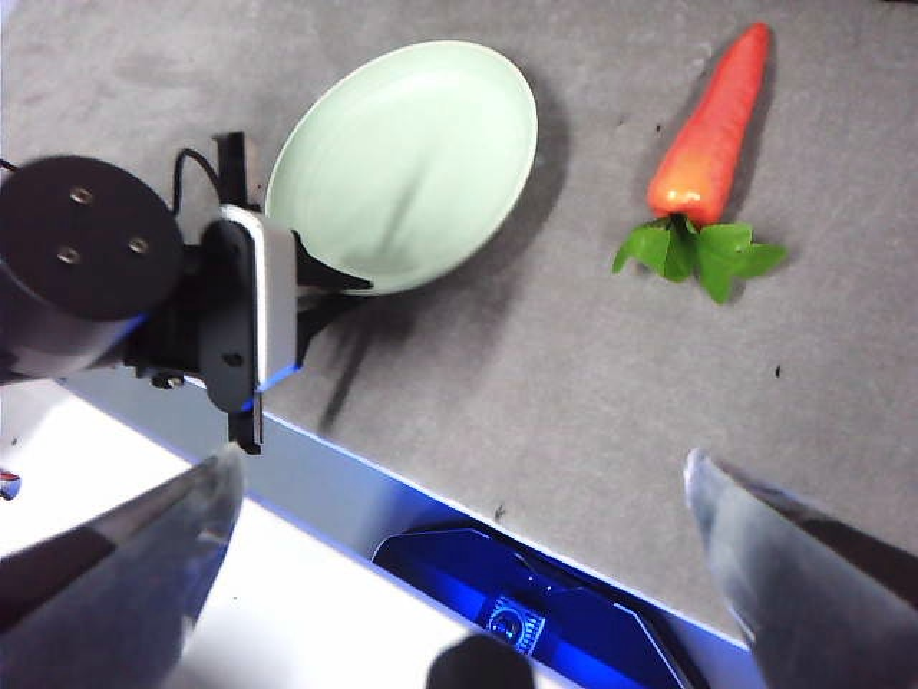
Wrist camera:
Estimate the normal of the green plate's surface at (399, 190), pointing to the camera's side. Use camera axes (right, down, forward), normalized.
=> (-0.37, -0.32, -0.87)
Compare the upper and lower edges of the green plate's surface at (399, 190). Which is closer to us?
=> the lower edge
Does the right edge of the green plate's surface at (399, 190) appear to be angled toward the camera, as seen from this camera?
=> yes
